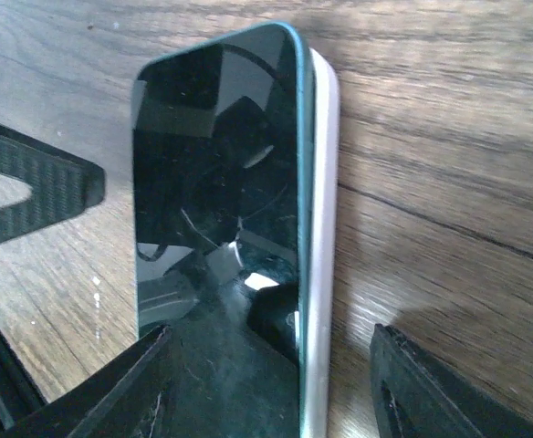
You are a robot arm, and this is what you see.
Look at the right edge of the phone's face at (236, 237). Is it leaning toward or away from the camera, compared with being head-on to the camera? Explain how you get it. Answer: Normal (right, down, forward): x=-0.58, y=0.06, z=-0.81
Result: Toward the camera
